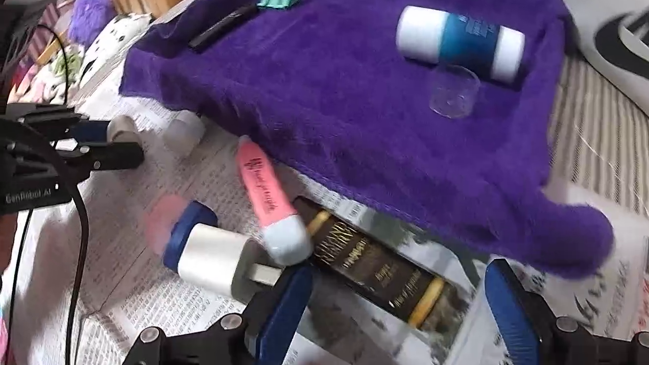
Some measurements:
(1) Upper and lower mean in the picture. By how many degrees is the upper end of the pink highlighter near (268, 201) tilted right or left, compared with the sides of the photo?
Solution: 23° left
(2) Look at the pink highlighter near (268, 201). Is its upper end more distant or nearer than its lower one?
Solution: More distant
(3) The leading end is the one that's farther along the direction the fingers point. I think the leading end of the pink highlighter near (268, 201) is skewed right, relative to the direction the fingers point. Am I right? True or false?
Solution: False
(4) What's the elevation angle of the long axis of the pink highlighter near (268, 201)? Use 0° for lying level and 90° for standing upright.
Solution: 9°
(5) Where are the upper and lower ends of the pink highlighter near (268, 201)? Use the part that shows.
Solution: (243, 138) and (297, 263)
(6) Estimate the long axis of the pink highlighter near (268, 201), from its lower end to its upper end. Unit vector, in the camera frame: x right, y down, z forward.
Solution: [-0.41, -0.59, 0.69]
